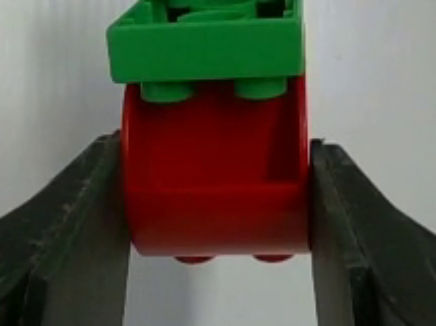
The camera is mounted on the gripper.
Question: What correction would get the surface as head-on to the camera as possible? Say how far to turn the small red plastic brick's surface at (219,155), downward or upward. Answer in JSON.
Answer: {"turn": "up", "degrees": 3}

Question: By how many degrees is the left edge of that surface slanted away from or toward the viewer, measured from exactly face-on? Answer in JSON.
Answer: {"direction": "away", "degrees": 6}

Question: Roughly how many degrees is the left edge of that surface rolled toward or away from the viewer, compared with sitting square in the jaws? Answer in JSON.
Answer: {"direction": "away", "degrees": 3}

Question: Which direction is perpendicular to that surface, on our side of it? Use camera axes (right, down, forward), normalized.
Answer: (-0.11, 0.06, -0.99)

